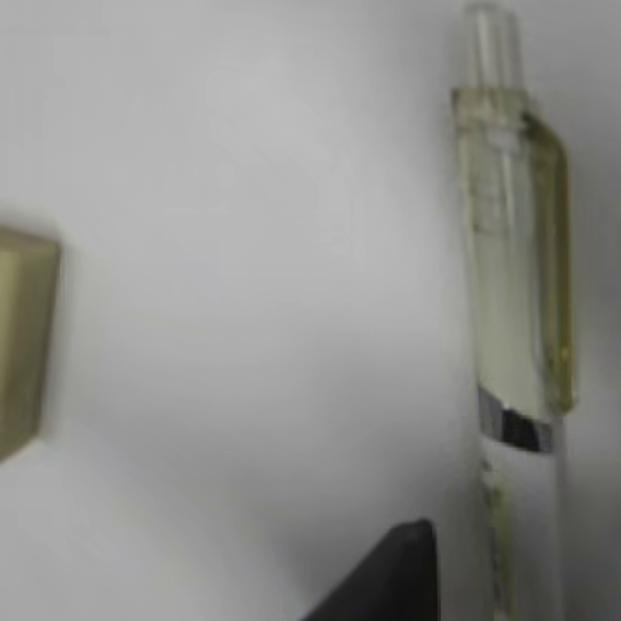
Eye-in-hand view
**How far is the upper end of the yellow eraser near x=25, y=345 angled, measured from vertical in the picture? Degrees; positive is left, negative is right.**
-4

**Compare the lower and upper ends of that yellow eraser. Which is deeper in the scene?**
The lower end

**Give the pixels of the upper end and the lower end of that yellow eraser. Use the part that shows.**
x=33, y=231 and x=17, y=460

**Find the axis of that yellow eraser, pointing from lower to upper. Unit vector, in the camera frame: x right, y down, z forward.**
[0.16, -0.95, -0.26]

